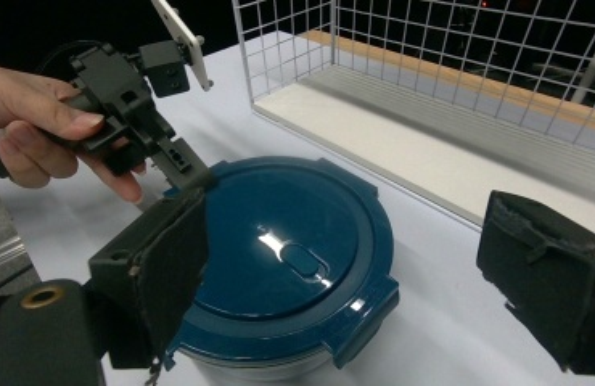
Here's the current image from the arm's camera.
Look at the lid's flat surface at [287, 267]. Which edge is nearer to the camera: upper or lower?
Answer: lower
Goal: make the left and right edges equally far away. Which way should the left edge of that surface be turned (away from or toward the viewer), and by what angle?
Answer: turn it 5° toward the viewer
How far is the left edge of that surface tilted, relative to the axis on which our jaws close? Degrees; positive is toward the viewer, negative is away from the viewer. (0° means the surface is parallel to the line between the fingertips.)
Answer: -2
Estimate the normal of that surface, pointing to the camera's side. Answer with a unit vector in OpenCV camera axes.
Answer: (-0.05, -0.73, -0.68)
